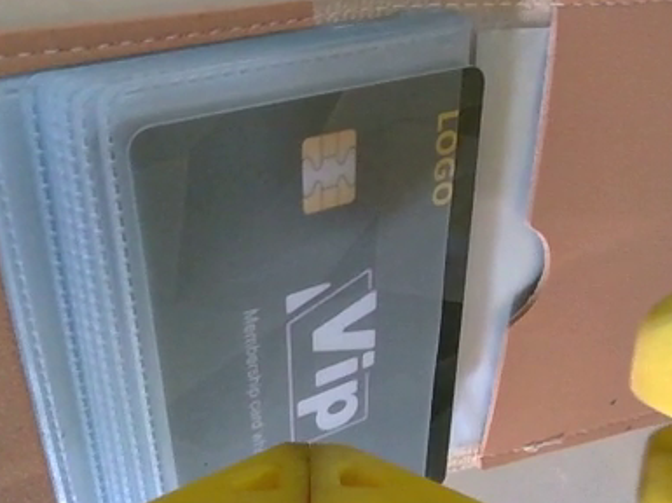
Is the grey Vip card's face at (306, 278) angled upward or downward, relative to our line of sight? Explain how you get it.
Normal (right, down, forward): (0.54, 0.39, -0.74)
Result: downward
